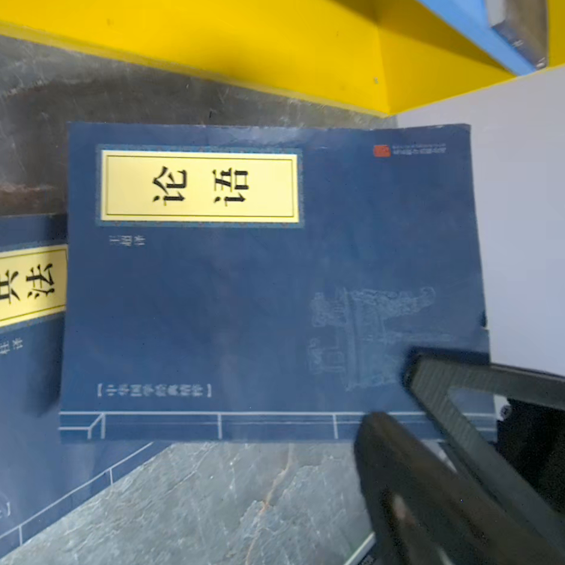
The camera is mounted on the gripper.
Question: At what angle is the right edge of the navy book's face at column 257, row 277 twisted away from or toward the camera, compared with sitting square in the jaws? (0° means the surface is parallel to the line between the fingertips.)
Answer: away by 2°

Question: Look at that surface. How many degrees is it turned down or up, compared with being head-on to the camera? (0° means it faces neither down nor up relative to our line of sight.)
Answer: 0°

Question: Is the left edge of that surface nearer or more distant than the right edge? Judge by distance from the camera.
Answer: nearer

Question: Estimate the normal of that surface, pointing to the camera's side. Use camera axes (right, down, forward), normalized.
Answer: x=0.35, y=0.01, z=-0.94

